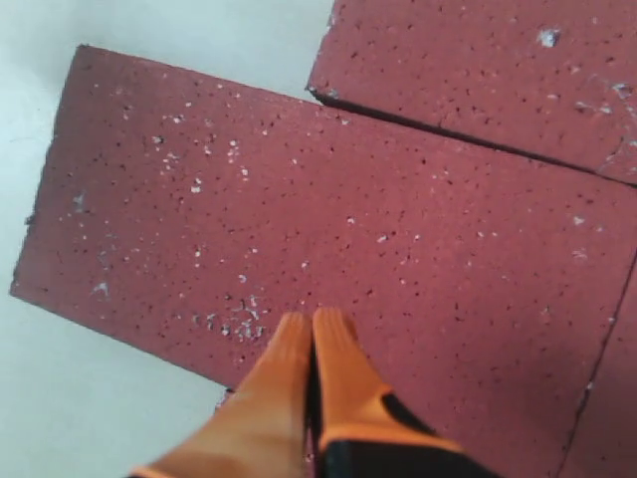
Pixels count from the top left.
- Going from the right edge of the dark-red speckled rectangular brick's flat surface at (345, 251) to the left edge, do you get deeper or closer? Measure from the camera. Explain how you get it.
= Normal (right, down, forward): [-0.24, 0.03, -0.97]
Result: Deeper.
